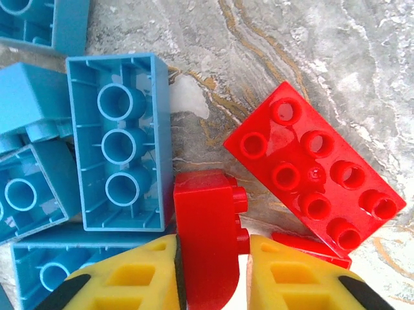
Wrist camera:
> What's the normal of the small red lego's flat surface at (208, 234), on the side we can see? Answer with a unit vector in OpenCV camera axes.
(-0.07, 0.07, -1.00)
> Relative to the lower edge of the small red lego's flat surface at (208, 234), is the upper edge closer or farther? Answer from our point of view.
closer
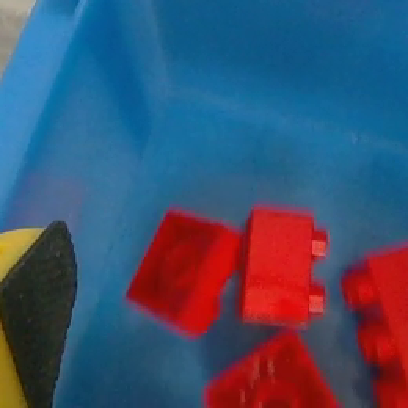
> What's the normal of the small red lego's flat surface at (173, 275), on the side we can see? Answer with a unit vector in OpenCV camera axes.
(-0.51, -0.42, -0.75)
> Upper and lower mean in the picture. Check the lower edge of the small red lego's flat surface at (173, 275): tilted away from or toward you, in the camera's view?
toward
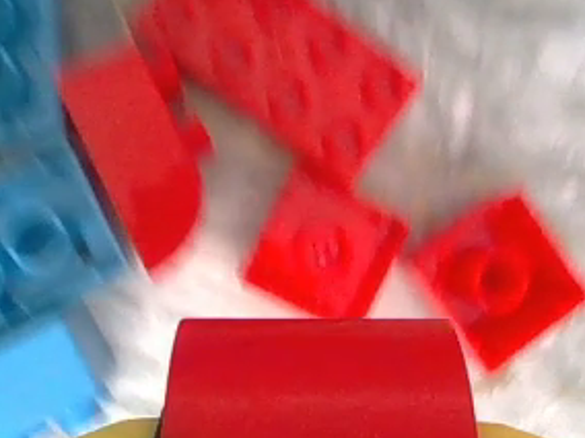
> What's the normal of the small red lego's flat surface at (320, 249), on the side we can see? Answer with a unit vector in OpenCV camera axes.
(0.20, 0.01, -0.98)
